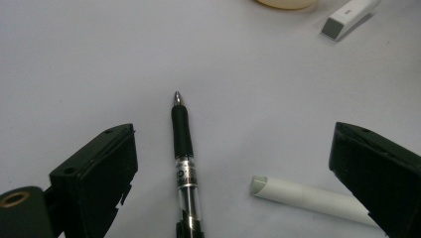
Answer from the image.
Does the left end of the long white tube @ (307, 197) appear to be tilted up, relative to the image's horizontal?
yes

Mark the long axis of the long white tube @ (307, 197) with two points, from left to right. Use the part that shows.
(250, 183) and (378, 215)

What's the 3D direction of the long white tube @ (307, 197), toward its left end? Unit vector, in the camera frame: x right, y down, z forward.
x=-0.97, y=-0.23, z=0.07

